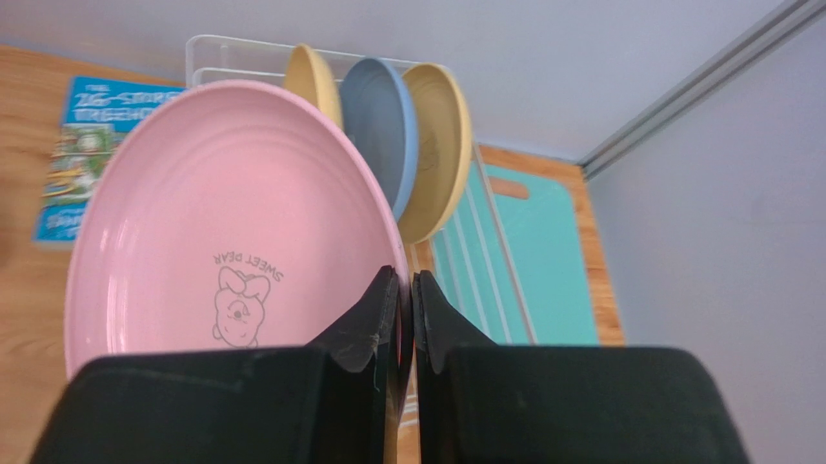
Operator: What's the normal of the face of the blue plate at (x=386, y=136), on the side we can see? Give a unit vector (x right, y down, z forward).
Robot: [-0.81, -0.01, -0.58]
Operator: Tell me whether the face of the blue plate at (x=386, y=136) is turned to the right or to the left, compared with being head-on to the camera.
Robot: Left.
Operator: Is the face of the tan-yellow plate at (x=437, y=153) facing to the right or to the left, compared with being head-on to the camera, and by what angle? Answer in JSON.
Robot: {"direction": "left", "degrees": 56}
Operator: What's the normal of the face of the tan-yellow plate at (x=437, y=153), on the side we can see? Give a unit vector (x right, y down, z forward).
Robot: [-0.86, 0.03, -0.51]
